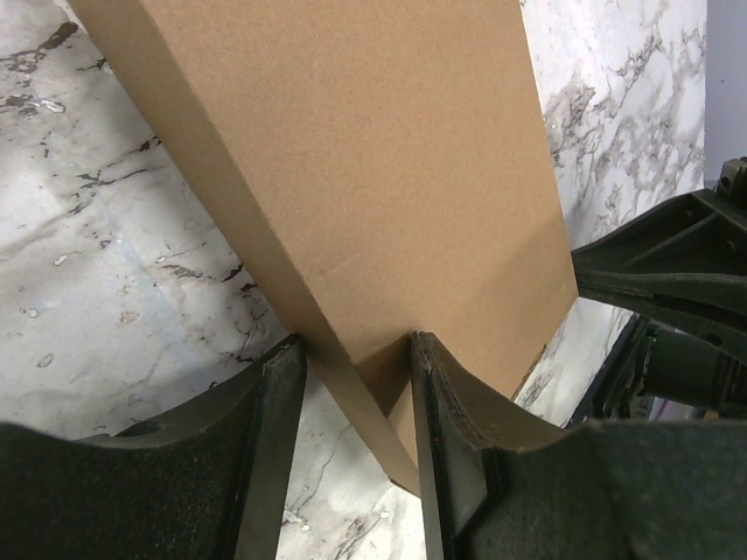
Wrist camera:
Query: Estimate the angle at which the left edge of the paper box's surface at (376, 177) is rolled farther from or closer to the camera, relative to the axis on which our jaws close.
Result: closer by 43°
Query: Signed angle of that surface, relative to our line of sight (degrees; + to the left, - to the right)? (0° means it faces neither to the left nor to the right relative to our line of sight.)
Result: -43
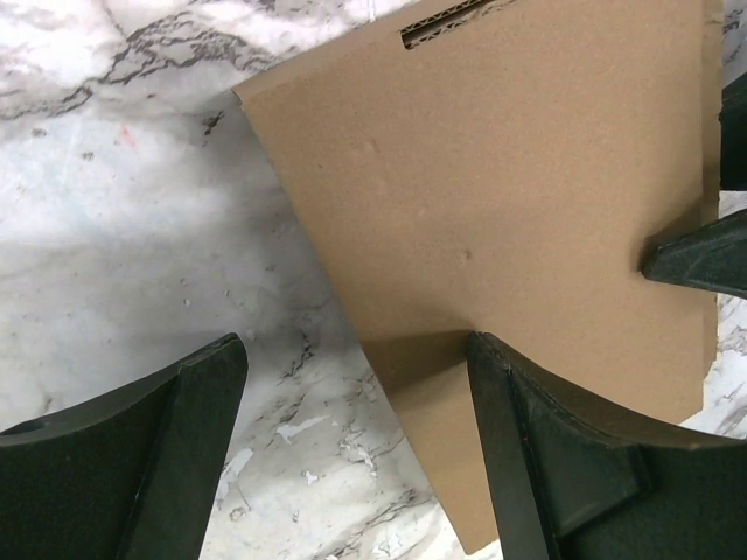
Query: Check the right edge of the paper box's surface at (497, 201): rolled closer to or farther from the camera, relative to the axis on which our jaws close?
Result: farther
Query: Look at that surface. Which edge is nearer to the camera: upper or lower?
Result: upper
